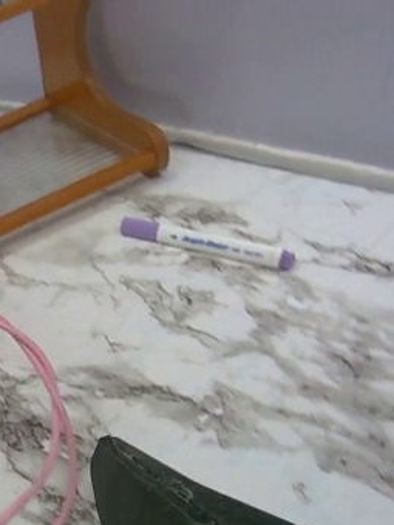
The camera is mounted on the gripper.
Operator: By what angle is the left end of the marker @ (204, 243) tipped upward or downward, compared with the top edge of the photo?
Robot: Up by 12°.
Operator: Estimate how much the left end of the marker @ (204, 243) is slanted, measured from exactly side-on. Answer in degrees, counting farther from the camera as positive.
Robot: 20
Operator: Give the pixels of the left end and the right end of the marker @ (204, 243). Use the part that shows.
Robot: (121, 225) and (295, 263)
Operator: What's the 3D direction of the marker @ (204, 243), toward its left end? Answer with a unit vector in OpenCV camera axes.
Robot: x=-0.91, y=-0.26, z=0.34
